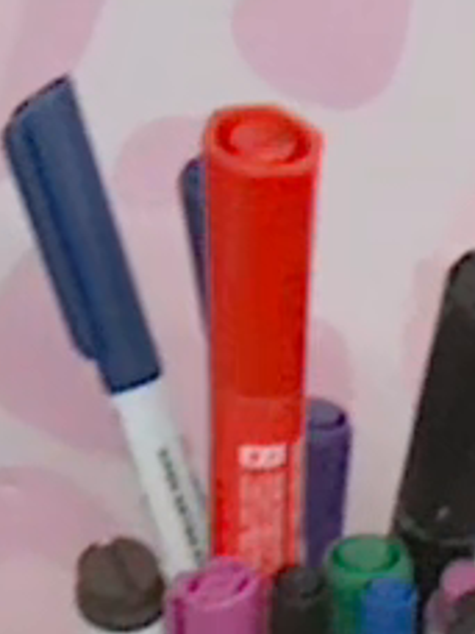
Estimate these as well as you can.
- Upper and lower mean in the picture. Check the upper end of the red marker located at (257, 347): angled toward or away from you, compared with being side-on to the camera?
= toward me
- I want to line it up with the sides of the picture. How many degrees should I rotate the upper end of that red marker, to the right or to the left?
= 0 deg
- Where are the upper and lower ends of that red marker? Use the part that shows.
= (257, 103) and (257, 571)
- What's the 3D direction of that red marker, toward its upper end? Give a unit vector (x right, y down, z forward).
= (0.03, -0.87, -0.48)
